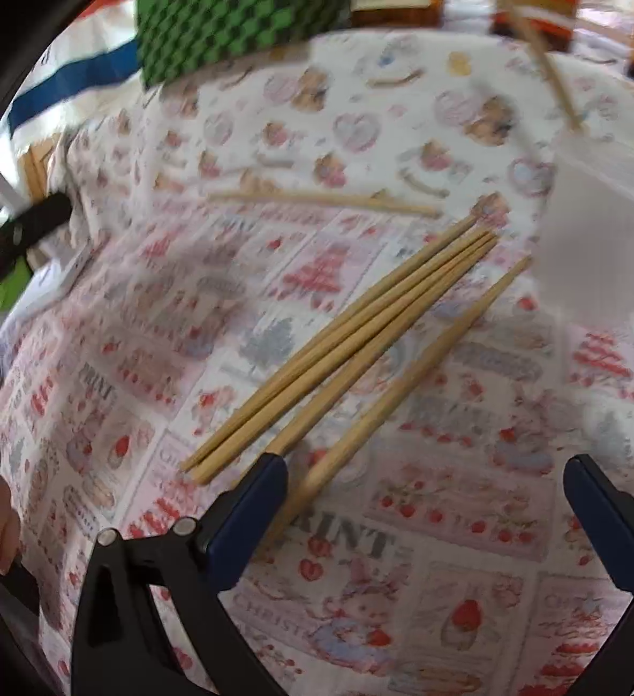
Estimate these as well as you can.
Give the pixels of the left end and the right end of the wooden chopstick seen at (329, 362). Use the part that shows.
(196, 481) and (472, 251)

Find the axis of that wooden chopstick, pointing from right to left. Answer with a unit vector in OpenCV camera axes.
[-0.75, 0.58, -0.32]

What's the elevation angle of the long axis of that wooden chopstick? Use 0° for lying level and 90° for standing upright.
1°

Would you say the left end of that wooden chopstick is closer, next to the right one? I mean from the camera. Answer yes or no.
yes

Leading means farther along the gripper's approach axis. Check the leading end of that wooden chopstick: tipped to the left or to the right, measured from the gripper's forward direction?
right

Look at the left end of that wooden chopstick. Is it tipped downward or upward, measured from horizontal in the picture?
down

